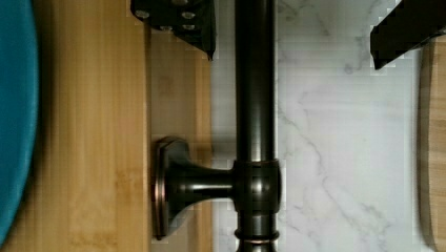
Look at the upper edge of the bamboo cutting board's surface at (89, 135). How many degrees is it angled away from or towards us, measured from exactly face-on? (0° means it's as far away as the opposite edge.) Towards by 5°.
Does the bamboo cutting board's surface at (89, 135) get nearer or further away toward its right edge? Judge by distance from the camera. Nearer.
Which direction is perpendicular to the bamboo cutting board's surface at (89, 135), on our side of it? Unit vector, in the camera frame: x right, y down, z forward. x=-0.18, y=0.05, z=-0.98
